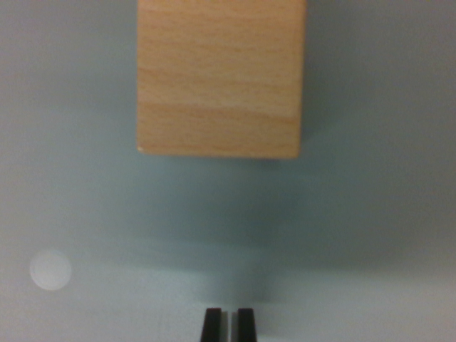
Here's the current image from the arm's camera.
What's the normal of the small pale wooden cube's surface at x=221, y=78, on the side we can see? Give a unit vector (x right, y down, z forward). (-0.03, 0.06, -1.00)
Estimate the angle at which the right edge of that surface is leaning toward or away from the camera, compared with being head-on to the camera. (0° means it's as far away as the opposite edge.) toward the camera by 3°
